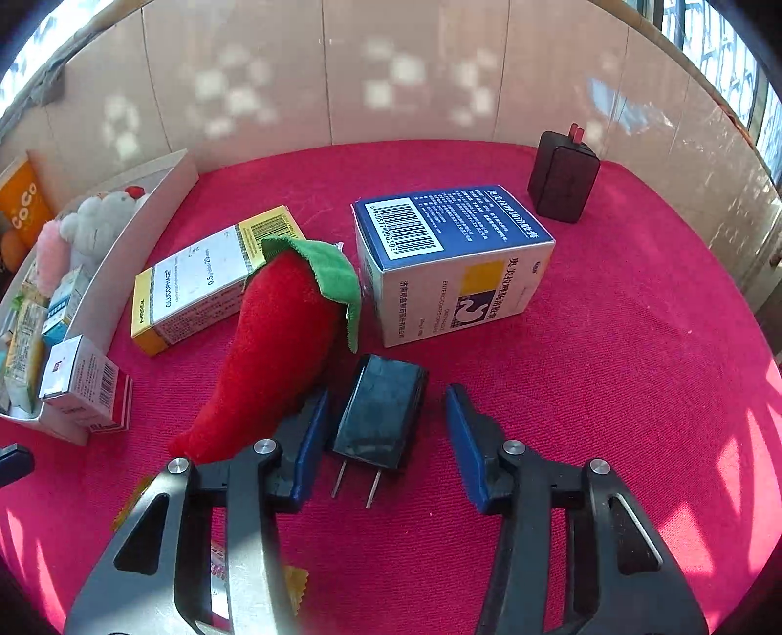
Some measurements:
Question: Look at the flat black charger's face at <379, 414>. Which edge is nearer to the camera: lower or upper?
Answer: the lower edge

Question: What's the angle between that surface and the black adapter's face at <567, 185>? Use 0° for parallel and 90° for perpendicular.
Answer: 88°

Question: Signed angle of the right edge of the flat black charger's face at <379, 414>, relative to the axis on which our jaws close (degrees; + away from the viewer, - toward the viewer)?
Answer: -1

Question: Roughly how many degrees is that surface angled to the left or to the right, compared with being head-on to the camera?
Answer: to the left by 2°

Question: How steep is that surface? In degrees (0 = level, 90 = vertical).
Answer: 1°

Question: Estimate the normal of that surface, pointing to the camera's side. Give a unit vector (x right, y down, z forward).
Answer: (0.00, -0.58, -0.82)

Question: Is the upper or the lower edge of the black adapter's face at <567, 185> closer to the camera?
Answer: the upper edge

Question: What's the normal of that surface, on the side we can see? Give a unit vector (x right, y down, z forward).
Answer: (-0.17, 0.78, -0.60)

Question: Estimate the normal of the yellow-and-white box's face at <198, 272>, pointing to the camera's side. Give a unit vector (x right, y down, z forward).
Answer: (0.01, -0.58, -0.81)

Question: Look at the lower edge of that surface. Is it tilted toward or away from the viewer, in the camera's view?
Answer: toward the viewer

